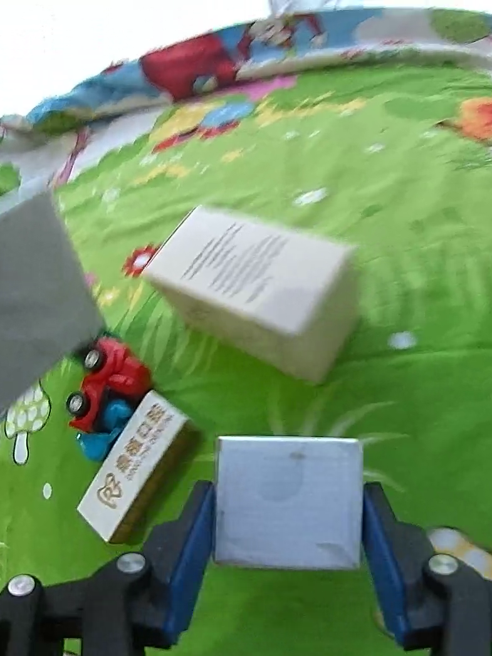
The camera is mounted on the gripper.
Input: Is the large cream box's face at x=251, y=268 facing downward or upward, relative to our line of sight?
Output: up
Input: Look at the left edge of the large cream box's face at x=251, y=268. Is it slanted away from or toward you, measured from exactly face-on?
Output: away
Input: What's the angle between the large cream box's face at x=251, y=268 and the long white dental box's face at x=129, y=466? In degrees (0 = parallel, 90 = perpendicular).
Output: 1°
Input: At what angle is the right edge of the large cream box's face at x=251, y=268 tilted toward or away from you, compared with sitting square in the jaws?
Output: toward by 14°
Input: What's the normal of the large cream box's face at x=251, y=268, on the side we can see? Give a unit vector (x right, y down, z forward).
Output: x=-0.34, y=-0.48, z=-0.81
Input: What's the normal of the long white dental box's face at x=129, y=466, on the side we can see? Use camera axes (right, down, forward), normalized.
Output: x=-0.33, y=-0.48, z=-0.81
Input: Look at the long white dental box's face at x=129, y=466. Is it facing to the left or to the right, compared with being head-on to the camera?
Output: left
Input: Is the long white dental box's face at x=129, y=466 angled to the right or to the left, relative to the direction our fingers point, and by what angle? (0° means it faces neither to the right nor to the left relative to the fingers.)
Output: left by 16°
